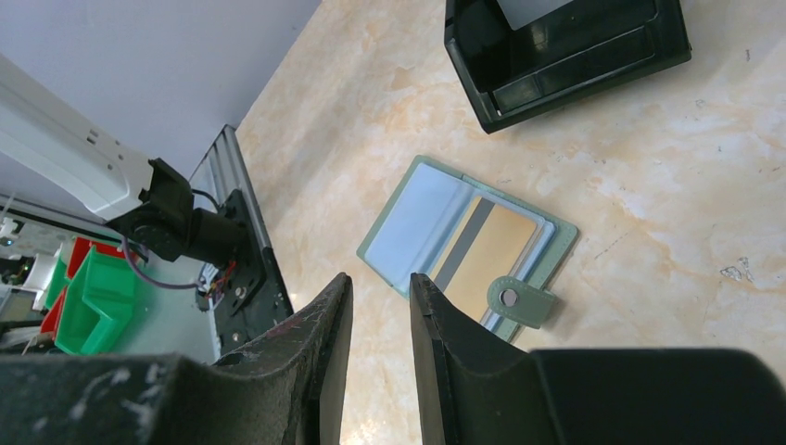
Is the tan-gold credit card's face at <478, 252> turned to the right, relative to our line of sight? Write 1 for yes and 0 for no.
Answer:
0
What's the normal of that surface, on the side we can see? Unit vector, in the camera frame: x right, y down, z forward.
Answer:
x=-0.67, y=-0.32, z=-0.67
